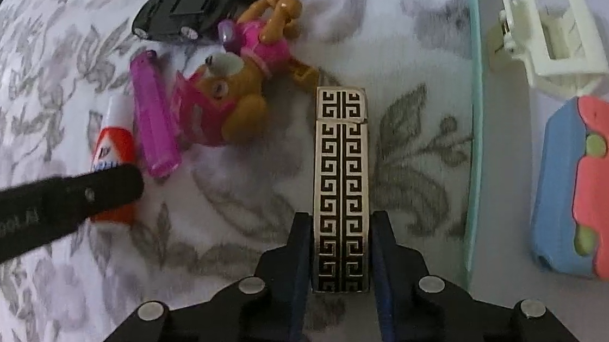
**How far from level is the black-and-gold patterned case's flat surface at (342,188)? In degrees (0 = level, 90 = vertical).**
9°

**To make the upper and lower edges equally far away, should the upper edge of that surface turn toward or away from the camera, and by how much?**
turn it 16° toward the camera

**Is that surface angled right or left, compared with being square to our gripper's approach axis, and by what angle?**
2° left

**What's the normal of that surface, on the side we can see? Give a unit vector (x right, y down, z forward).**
x=-0.11, y=-0.32, z=-0.94

